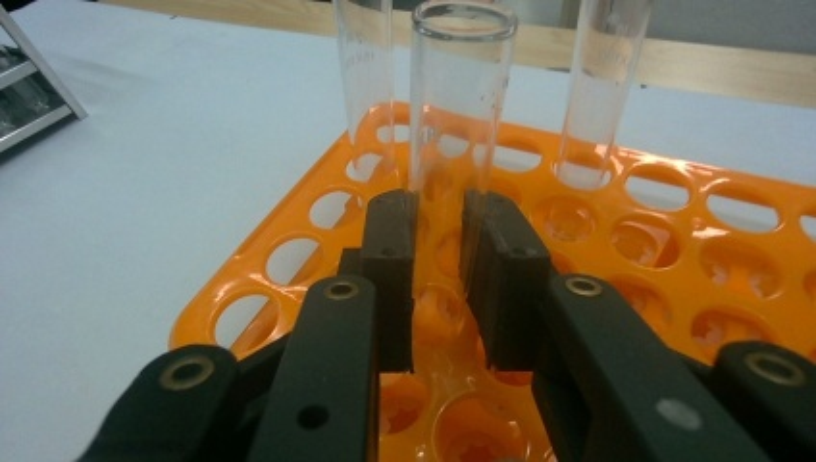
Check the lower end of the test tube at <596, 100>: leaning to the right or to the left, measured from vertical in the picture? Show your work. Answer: Ends: lower <577, 186>; upper <618, 0>
Result: Left
